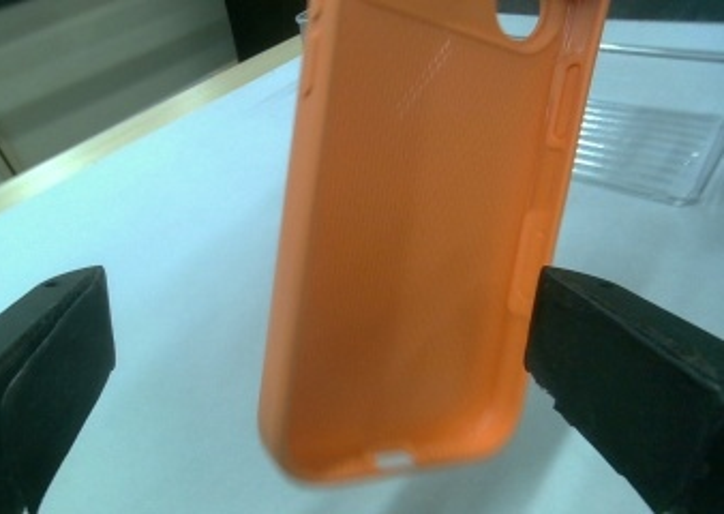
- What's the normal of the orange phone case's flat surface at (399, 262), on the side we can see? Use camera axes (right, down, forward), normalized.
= [0.50, 0.08, -0.86]
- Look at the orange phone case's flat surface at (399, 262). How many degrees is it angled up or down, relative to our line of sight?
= 6 degrees down
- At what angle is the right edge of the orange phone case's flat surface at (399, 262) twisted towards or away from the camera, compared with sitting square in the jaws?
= 19 degrees away from the camera
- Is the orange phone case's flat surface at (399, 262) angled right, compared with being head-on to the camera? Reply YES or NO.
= YES
